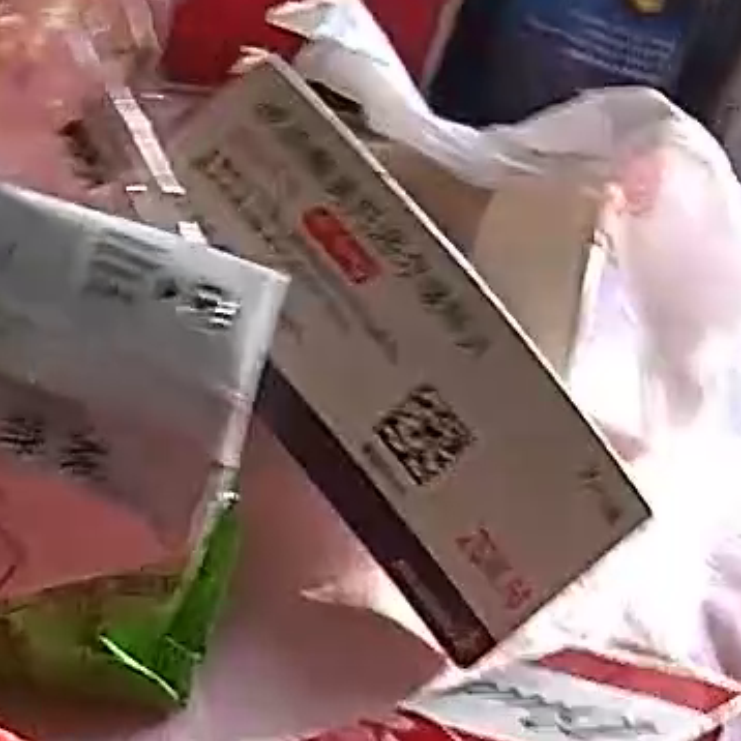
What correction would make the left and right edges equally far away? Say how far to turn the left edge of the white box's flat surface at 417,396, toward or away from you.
turn it 7° away from me

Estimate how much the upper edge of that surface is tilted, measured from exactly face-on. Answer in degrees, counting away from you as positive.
1

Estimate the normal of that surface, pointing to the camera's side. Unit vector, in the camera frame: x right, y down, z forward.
[0.08, -0.03, -1.00]

